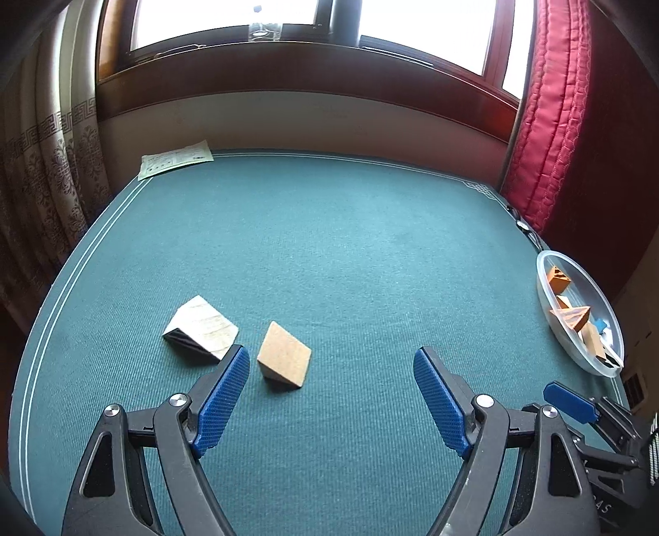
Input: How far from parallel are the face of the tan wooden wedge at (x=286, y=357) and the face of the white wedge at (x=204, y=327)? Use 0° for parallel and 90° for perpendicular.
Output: 1 degree
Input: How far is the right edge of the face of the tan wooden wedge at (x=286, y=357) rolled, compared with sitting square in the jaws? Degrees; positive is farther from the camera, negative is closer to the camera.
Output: 49
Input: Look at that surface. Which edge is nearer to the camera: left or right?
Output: Left
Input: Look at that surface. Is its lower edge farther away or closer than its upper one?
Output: Closer
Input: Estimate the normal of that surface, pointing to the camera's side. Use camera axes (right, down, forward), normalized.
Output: x=0.76, y=-0.36, z=-0.54
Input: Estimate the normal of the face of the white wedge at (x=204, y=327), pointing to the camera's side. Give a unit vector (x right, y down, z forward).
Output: x=0.78, y=-0.34, z=-0.52
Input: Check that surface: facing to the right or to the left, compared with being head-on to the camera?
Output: Right
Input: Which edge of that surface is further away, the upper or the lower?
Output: Upper
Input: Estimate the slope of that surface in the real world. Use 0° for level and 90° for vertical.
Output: 45 degrees
